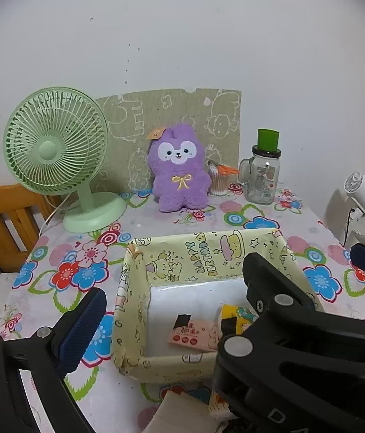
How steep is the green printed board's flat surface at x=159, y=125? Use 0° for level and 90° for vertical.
89°.
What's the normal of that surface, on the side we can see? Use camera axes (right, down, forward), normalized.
x=0.11, y=0.53, z=-0.84
